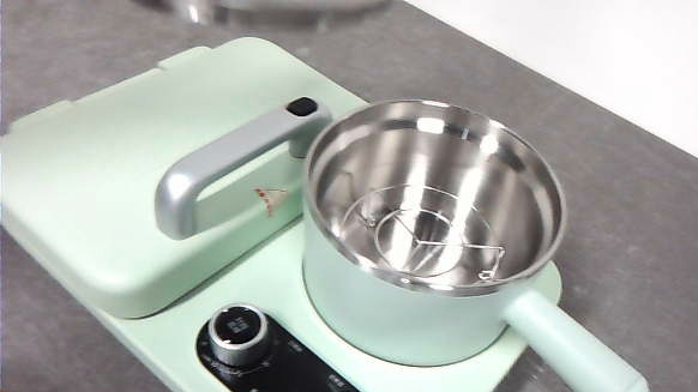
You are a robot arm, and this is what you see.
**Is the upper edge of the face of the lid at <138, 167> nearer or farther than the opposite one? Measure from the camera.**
farther

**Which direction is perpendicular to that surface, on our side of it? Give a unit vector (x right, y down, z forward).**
x=0.09, y=-0.71, z=-0.70

